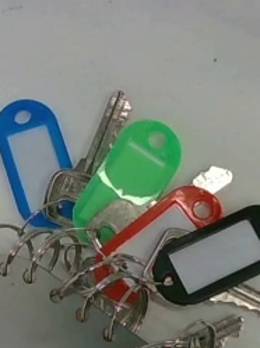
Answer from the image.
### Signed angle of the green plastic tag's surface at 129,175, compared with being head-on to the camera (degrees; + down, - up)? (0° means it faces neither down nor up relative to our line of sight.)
-19

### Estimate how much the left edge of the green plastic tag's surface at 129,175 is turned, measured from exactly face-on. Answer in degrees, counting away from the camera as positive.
4

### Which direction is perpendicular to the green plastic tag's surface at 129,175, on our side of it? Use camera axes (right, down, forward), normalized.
[-0.06, -0.32, -0.94]

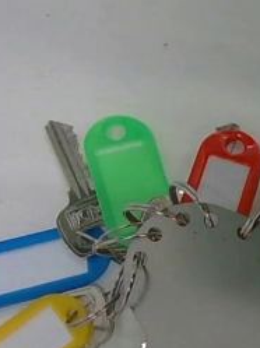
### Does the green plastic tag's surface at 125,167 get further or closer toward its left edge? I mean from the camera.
further

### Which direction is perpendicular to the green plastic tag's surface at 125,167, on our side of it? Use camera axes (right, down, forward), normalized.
[-0.29, -0.38, -0.88]

